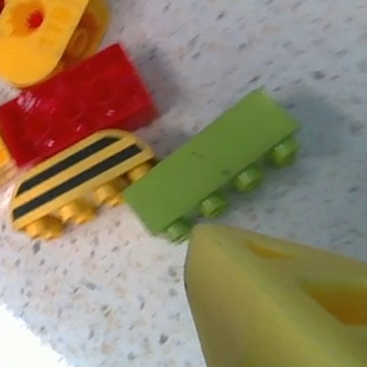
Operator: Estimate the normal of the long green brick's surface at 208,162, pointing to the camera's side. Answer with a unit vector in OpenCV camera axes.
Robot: [-0.12, -0.12, -0.99]
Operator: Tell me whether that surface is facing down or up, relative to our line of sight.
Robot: up
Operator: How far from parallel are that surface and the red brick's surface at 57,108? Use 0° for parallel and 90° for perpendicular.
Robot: 2°
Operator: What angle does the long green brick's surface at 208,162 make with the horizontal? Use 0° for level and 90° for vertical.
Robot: 2°
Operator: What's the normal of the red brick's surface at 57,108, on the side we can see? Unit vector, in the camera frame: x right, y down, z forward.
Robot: [-0.11, -0.08, -0.99]
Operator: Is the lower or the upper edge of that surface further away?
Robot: the upper edge
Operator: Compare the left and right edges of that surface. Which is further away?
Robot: the left edge
